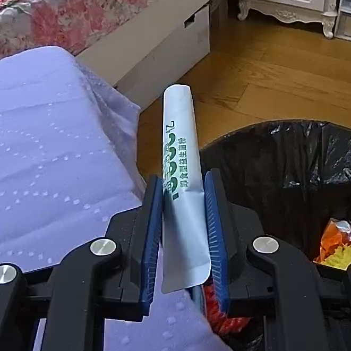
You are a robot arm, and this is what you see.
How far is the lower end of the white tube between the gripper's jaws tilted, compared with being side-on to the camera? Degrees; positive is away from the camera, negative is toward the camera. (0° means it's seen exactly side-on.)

-32

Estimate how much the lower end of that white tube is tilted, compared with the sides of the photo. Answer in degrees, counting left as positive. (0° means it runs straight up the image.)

-2

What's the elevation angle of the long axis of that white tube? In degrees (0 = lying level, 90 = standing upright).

6 deg

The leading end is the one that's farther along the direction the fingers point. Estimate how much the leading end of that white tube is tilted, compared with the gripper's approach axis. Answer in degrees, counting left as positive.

2

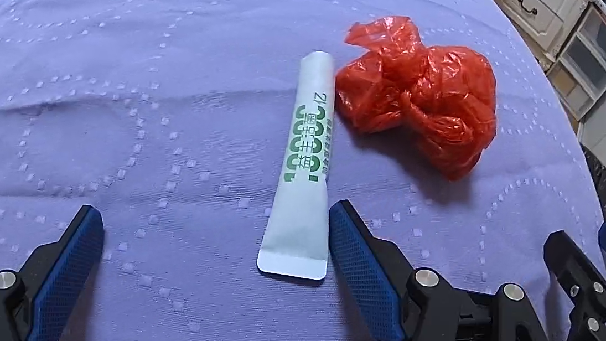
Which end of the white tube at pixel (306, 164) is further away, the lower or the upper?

upper

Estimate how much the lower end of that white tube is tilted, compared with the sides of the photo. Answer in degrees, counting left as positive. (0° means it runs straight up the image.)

8

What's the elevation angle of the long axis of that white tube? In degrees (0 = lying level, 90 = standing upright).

5 deg

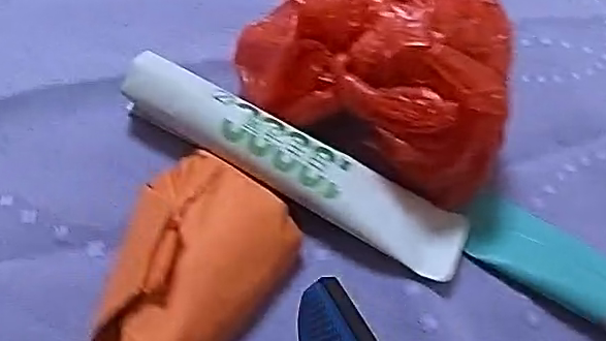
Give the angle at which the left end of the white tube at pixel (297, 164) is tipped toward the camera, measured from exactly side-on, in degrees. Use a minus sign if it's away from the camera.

-6

